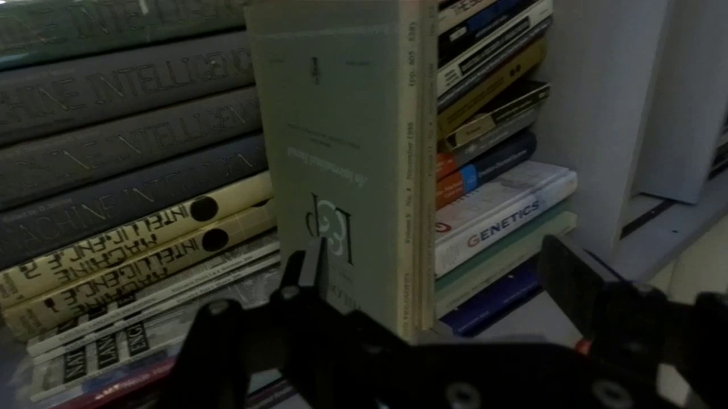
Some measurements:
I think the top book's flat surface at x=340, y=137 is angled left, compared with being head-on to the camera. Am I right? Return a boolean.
True
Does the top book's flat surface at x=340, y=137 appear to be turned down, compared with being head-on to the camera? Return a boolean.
True
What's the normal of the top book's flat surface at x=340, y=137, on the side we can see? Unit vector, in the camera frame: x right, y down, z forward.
(-0.78, 0.27, -0.57)
